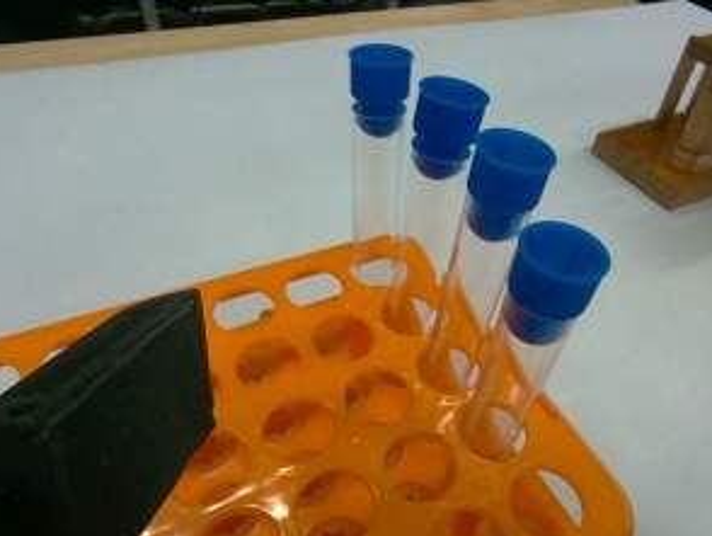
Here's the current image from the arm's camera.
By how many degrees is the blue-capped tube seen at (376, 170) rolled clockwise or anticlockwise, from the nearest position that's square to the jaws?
clockwise by 6°
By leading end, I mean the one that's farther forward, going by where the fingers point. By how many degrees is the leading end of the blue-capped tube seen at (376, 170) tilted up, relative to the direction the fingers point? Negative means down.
-65
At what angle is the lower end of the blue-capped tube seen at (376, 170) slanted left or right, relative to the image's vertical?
left by 2°
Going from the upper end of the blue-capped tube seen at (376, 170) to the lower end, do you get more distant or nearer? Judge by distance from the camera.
more distant
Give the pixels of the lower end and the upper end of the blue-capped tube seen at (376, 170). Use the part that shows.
(371, 285) and (381, 44)
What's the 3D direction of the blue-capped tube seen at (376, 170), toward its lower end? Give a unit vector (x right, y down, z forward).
[-0.01, 0.77, 0.64]
